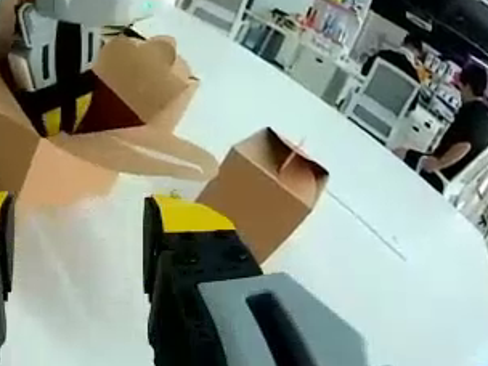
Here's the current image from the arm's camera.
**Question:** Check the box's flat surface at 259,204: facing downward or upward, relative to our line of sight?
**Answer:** Downward.

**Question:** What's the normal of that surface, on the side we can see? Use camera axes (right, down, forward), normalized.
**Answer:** (-0.37, 0.29, -0.88)

